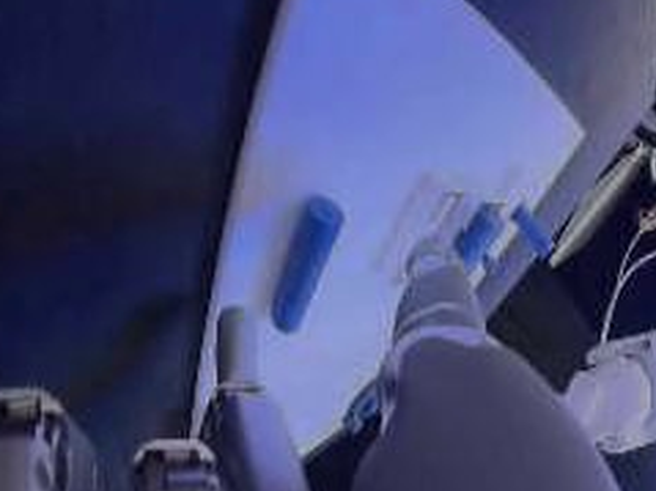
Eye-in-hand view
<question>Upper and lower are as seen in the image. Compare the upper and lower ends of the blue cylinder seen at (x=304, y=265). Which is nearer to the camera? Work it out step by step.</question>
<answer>Ends: lower (x=281, y=330); upper (x=328, y=200)
Axis, upper to lower (right, down, forward): [-0.37, 0.76, 0.53]
Result: the upper end</answer>
